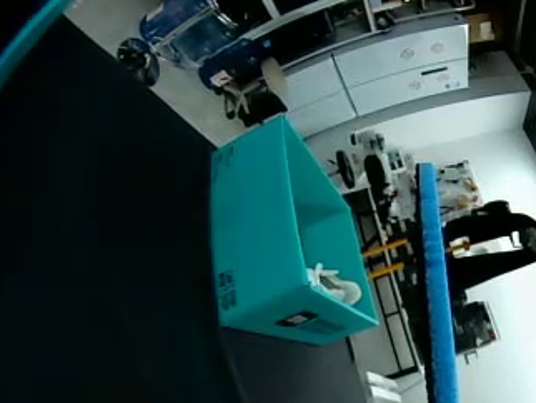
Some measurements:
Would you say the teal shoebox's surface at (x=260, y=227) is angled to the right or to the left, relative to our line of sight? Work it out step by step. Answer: Normal (right, down, forward): (-0.51, -0.44, -0.74)
Result: left
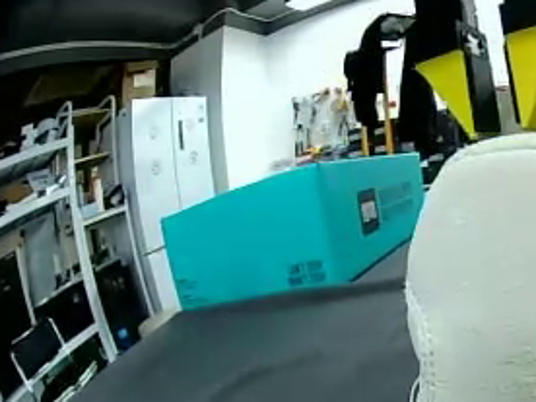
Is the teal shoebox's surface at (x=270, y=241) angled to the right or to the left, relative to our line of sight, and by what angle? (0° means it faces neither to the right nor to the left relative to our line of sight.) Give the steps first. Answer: Normal (right, down, forward): (-0.61, 0.14, -0.78)
Result: left by 37°
